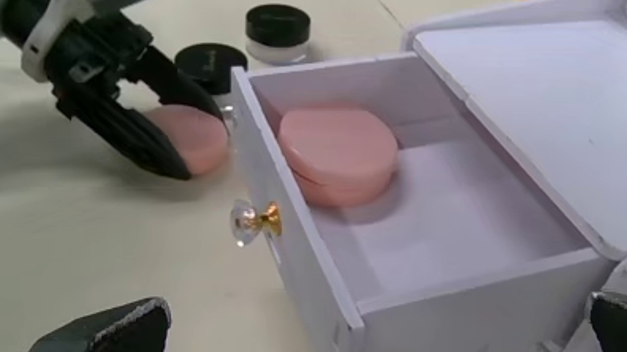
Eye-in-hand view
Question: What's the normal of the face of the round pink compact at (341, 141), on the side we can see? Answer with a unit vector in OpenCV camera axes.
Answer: x=0.13, y=-0.75, z=-0.65

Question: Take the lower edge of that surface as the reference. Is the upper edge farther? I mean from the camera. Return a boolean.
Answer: true

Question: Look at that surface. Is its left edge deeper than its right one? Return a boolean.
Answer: false

